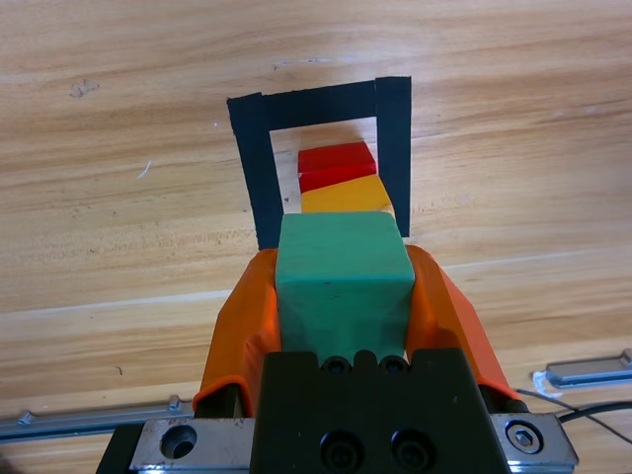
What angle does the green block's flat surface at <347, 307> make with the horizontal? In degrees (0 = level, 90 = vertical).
2°
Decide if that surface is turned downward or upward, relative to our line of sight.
downward
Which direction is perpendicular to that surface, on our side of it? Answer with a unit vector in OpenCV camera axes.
[0.02, 0.53, -0.85]
